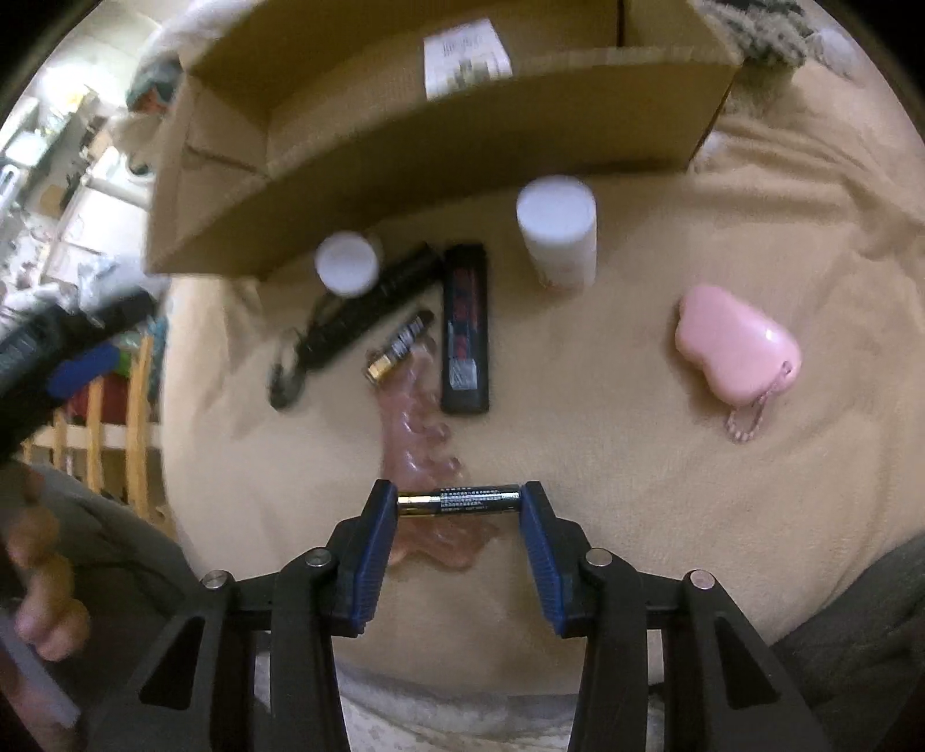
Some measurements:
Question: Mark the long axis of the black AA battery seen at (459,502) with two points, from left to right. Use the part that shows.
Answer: (397,507) and (521,496)

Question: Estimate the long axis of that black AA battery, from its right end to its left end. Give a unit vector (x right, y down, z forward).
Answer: x=-1.00, y=0.09, z=-0.03

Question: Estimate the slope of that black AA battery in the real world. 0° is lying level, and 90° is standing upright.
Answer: 21 degrees

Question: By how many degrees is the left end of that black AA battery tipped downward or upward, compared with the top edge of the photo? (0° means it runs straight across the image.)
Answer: 5 degrees downward

